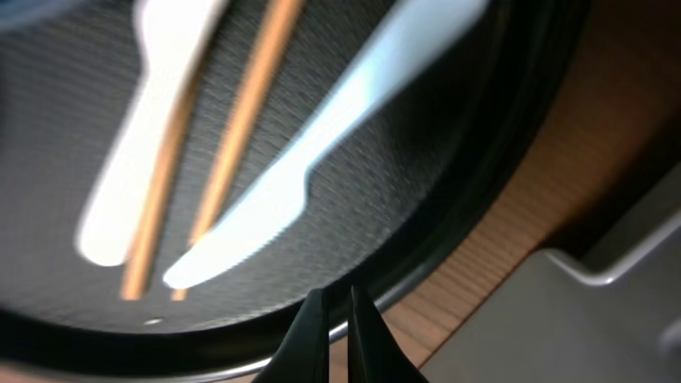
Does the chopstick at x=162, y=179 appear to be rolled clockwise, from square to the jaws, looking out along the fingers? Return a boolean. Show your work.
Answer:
Ends: upper x=196, y=66; lower x=128, y=300
Axis, lower to upper (right, down, forward): x=0.42, y=-0.85, z=-0.32
Fingers: x=0.00, y=-0.42, z=0.91
Result: True
